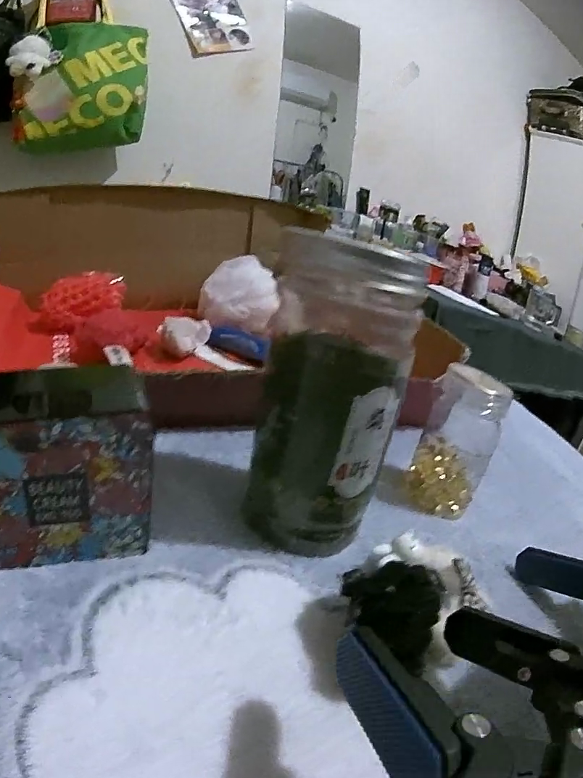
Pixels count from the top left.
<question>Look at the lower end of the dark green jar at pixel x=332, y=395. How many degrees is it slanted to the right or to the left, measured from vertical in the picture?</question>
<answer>11° left.</answer>
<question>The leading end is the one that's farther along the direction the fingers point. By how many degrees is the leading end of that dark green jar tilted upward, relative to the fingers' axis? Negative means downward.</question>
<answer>-71</answer>
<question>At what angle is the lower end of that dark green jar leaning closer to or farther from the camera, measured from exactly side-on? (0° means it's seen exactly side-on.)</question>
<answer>20° farther.</answer>
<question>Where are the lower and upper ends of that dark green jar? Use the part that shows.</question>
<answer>x=295, y=552 and x=355, y=238</answer>
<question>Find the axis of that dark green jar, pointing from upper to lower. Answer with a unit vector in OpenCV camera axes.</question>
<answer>(-0.16, 0.94, 0.31)</answer>
